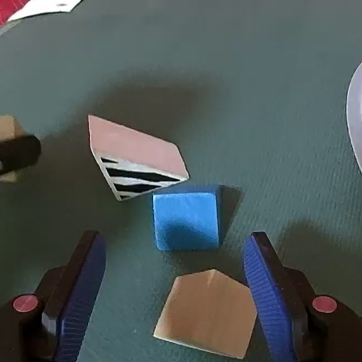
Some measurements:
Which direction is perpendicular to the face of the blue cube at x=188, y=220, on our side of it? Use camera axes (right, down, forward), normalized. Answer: (-0.18, 0.15, -0.97)
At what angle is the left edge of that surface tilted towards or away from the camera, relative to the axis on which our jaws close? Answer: away from the camera by 12 degrees
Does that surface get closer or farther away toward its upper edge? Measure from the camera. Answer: closer
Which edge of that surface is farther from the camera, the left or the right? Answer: the left edge
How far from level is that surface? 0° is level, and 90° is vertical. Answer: 48 degrees
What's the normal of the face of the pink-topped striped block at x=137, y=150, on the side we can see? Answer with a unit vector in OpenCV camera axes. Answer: (0.53, -0.65, -0.55)
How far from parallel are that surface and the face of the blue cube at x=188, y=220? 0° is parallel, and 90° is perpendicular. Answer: 70 degrees
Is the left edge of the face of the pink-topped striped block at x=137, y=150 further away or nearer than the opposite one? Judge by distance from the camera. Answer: nearer
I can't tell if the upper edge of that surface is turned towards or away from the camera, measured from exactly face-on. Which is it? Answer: away from the camera
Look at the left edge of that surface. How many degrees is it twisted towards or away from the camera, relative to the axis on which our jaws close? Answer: towards the camera by 31 degrees
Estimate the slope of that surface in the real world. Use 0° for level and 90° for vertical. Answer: 43 degrees
